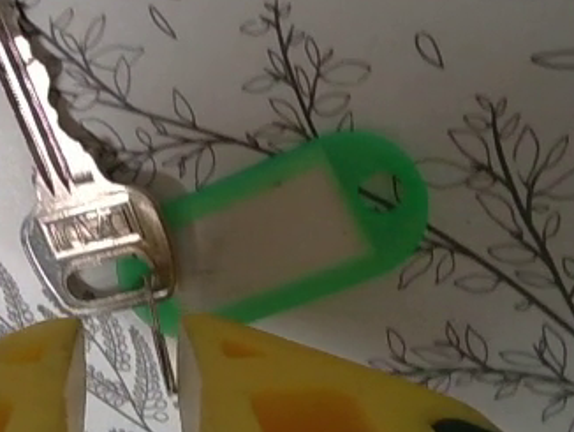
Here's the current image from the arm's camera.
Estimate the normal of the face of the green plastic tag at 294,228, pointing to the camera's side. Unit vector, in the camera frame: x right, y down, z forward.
(0.01, 0.38, -0.93)
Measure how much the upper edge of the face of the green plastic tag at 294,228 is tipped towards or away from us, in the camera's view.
23° towards us
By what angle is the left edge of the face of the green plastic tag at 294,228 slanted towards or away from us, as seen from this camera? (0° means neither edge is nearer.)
1° towards us
